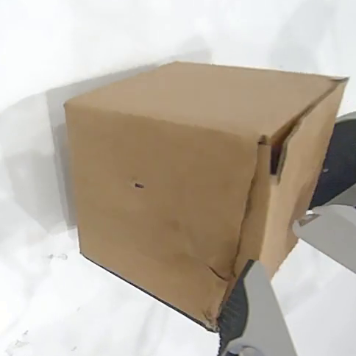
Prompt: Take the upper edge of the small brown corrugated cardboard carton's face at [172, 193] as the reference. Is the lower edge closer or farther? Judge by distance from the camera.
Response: Farther.

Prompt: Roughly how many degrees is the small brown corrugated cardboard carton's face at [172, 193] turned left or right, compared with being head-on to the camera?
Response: Left by 32 degrees.

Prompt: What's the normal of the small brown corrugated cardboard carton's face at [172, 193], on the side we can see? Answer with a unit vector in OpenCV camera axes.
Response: (-0.47, 0.36, -0.80)

